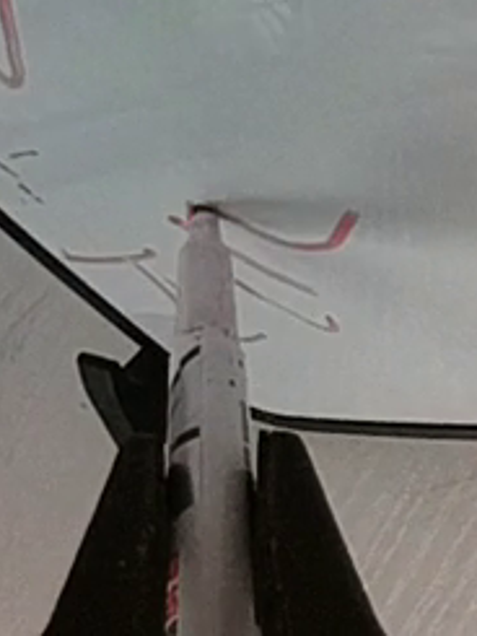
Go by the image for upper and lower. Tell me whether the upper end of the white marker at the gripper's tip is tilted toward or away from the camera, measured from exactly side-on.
away from the camera
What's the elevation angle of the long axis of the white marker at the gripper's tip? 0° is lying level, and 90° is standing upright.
30 deg
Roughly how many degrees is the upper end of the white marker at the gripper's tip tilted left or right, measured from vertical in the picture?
2 deg left
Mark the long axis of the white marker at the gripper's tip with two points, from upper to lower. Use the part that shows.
(x=202, y=211) and (x=216, y=635)
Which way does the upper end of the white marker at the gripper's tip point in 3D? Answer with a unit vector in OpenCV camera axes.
(-0.05, -0.56, 0.83)
